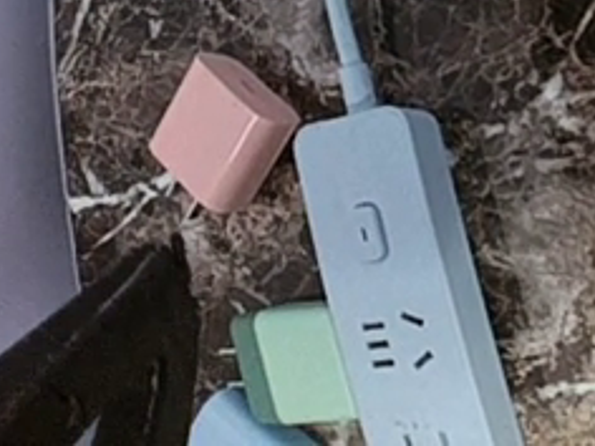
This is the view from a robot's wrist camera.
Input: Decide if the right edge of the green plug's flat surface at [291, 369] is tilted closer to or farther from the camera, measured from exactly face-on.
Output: Closer.
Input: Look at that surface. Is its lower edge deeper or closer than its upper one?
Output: Deeper.
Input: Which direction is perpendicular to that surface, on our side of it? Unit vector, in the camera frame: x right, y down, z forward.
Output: (-0.57, 0.10, -0.82)
